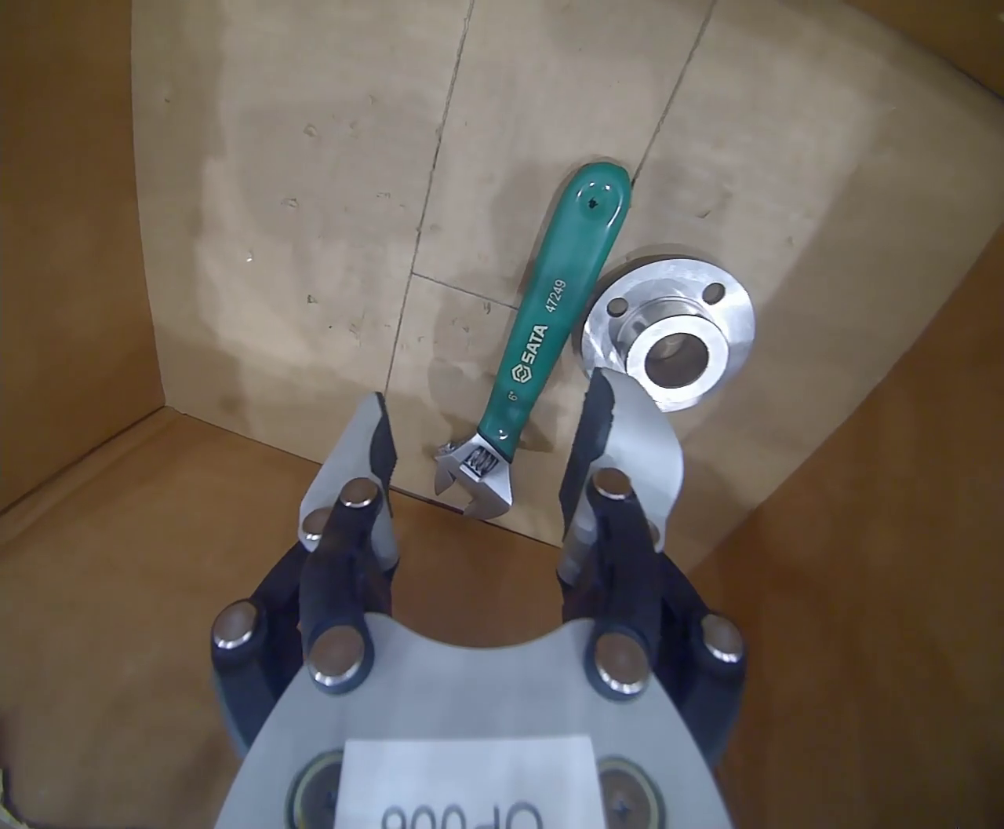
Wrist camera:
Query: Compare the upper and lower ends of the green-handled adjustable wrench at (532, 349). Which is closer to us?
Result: Upper
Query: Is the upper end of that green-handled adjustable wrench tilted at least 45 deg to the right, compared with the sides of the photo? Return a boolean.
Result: False
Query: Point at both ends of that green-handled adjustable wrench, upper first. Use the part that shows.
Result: (613, 163) and (459, 512)
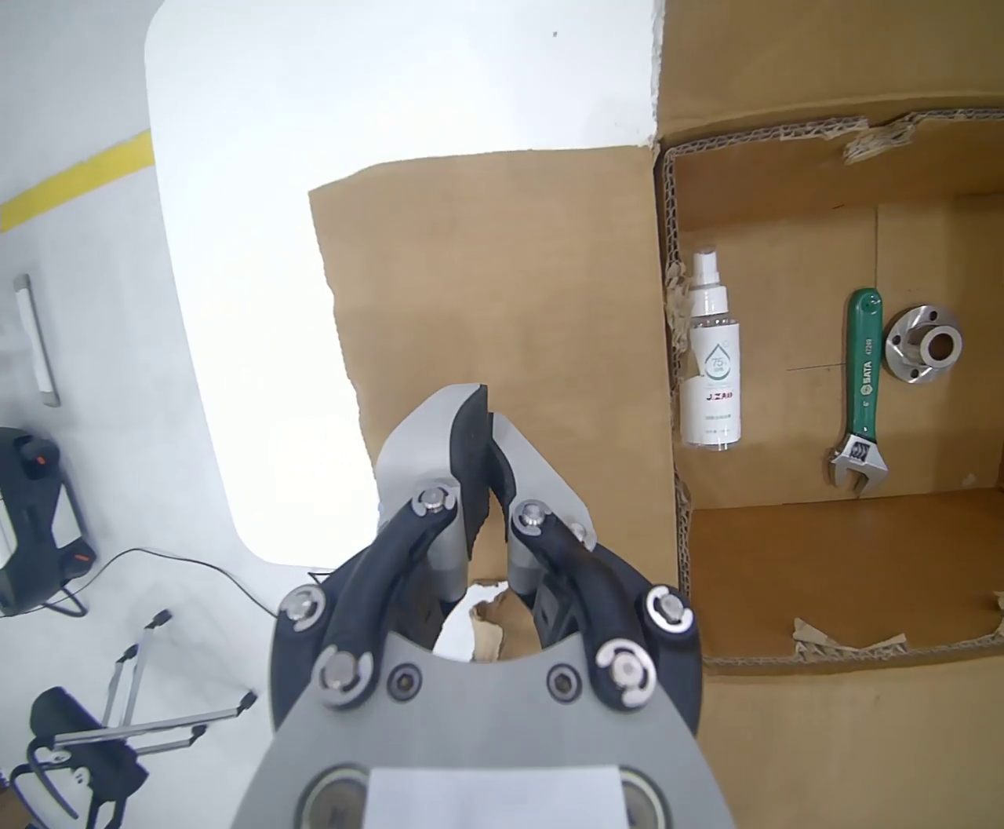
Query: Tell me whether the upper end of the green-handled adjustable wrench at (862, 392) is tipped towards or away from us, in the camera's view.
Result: Towards
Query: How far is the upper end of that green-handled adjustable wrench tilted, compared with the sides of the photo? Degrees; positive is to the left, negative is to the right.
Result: -1
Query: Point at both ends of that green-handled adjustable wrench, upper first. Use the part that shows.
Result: (862, 289) and (857, 494)
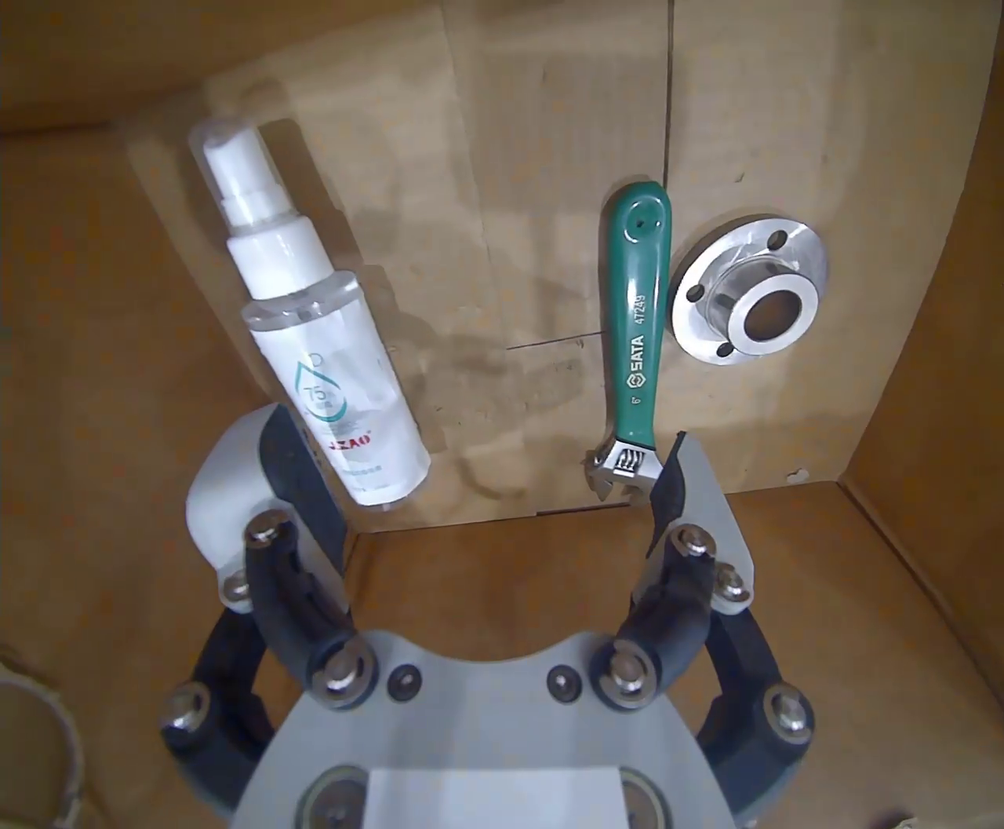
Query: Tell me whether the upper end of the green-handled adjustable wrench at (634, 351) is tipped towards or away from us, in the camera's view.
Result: Towards
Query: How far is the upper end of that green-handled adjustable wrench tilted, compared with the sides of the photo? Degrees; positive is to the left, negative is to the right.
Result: -3
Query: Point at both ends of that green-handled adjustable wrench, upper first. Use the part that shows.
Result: (642, 182) and (625, 502)
